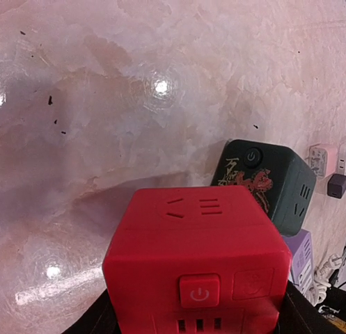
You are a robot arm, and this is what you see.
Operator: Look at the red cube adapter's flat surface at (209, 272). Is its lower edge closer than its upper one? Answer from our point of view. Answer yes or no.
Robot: no
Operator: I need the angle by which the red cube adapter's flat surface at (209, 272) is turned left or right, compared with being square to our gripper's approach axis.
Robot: 3 degrees right
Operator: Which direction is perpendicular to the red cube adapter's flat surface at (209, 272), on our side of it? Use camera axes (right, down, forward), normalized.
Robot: [-0.03, 0.23, -0.97]
